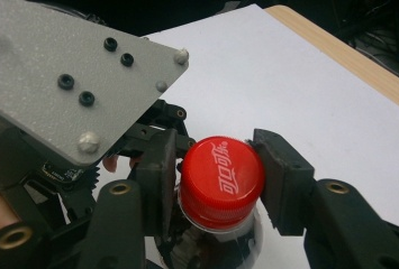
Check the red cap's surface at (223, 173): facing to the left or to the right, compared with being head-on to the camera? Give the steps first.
Normal (right, down, forward): [0.13, -0.62, -0.78]
Result: Right.
